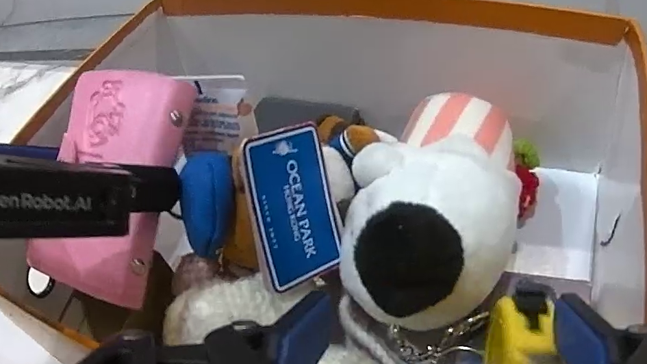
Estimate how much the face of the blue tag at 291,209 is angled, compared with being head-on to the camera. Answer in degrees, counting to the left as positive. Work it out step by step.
Normal (right, down, forward): [0.52, -0.02, -0.85]
Result: -28
